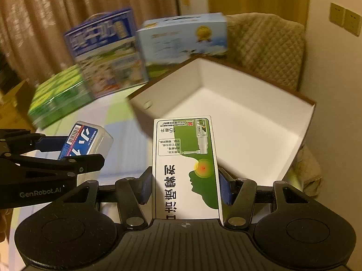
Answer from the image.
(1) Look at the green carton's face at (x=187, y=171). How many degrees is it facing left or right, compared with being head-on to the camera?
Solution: Left by 1 deg.
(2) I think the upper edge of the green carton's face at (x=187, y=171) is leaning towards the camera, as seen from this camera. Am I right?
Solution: Nope.
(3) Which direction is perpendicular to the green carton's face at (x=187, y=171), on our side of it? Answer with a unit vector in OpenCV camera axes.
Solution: [-0.05, -0.49, -0.87]
